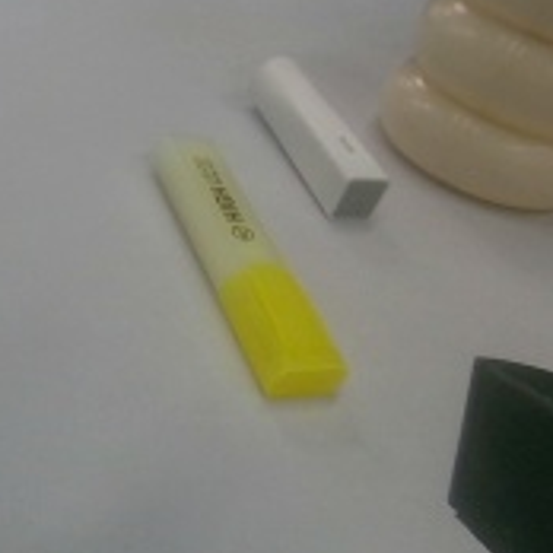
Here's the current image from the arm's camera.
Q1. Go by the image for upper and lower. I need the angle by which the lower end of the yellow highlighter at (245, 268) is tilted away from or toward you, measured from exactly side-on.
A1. 43 deg toward me

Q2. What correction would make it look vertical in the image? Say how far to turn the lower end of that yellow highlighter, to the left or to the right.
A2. Turn it 28 deg to the left

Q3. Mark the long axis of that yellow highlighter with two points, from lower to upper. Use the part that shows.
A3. (315, 400) and (175, 136)

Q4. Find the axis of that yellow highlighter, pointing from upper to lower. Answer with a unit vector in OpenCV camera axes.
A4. x=0.38, y=0.68, z=-0.63

